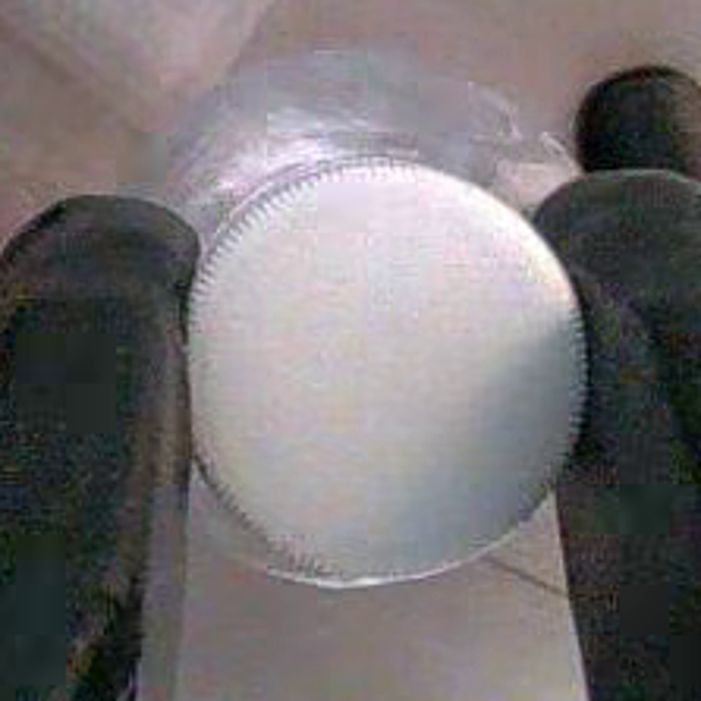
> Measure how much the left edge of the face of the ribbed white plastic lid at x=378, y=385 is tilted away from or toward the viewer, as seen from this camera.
1 deg away
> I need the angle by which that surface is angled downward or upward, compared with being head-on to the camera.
15 deg down
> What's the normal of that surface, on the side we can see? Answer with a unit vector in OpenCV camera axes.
[-0.04, 0.23, -0.97]
